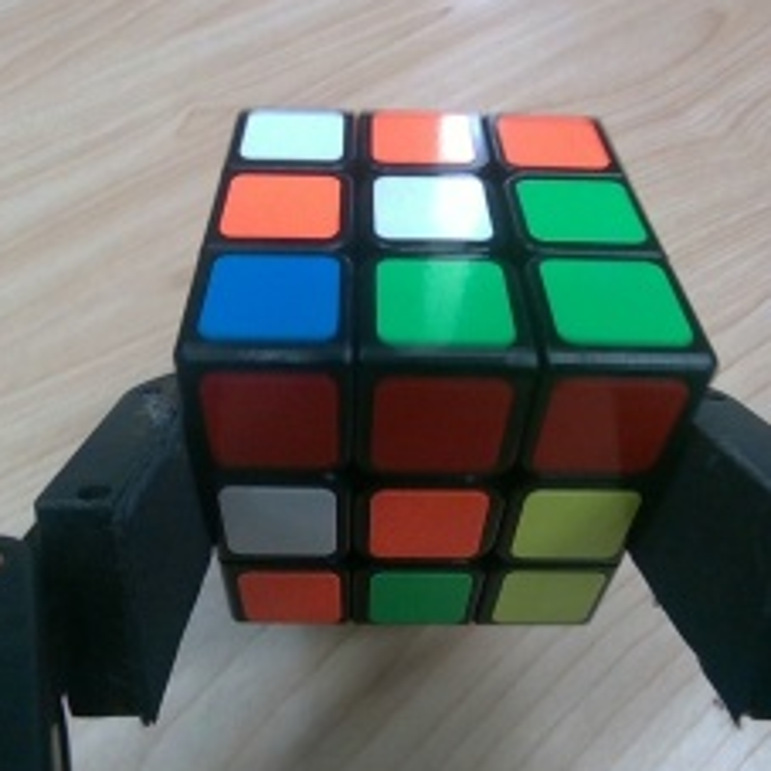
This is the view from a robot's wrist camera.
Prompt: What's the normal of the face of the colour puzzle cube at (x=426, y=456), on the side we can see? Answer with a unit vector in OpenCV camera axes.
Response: x=0.05, y=0.66, z=-0.75

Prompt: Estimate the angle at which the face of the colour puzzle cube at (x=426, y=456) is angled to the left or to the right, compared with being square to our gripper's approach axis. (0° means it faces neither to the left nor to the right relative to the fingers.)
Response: 1 degree right

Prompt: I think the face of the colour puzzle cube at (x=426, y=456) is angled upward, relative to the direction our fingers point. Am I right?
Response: no

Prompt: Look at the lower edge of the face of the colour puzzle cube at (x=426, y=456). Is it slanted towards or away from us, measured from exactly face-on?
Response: away

